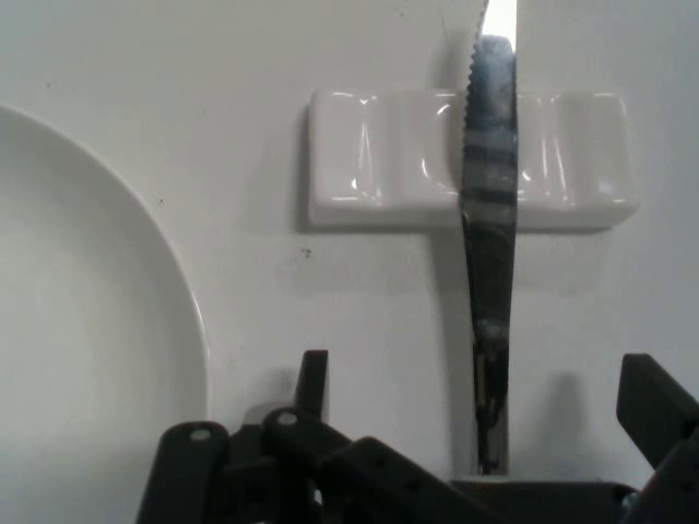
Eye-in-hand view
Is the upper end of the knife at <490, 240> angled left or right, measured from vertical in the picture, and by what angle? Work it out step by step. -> Ends: upper <491, 0>; lower <490, 474>
Result: 0 deg
